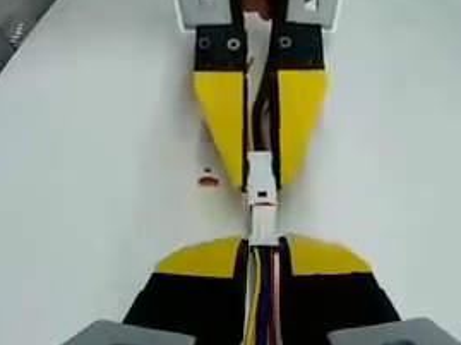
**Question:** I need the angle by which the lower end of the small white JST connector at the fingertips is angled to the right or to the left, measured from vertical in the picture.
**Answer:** 3° right

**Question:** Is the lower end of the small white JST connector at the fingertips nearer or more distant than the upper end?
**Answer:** nearer

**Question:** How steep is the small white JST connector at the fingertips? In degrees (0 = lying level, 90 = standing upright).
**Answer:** 18°

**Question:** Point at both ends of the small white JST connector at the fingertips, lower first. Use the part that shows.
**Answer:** [264, 245] and [260, 151]

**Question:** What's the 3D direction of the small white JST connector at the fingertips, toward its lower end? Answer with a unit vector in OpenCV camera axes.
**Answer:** x=0.01, y=0.96, z=-0.29

